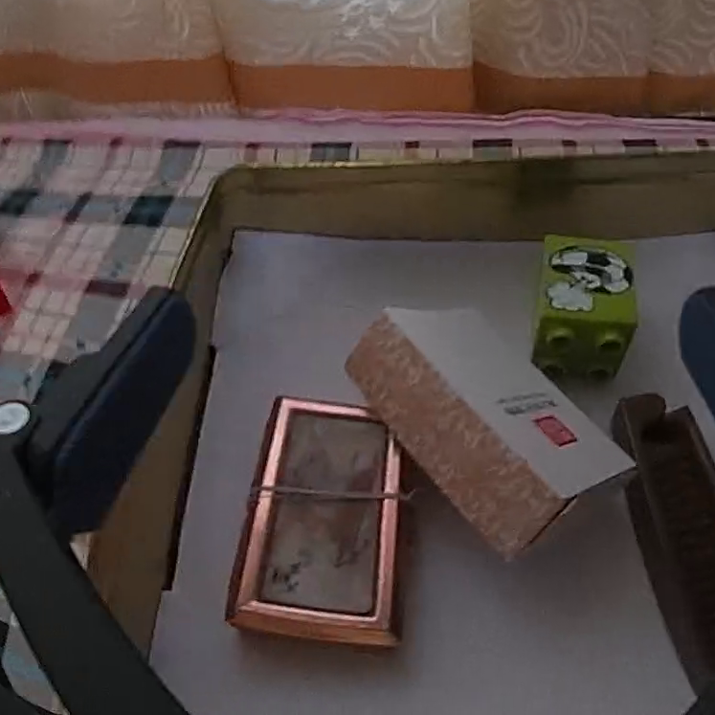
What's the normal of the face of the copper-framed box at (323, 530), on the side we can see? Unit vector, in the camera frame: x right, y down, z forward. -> (-0.04, -0.61, -0.79)
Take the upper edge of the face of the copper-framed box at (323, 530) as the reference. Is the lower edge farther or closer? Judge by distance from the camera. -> closer
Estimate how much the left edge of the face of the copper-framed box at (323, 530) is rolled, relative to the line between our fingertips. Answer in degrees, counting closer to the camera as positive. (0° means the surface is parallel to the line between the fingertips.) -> 2
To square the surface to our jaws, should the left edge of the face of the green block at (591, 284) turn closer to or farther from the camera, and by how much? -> turn it farther from the camera by 1°
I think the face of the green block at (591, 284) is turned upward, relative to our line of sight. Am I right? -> yes
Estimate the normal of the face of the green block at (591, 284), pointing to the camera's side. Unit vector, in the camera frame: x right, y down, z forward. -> (-0.07, -0.58, -0.81)
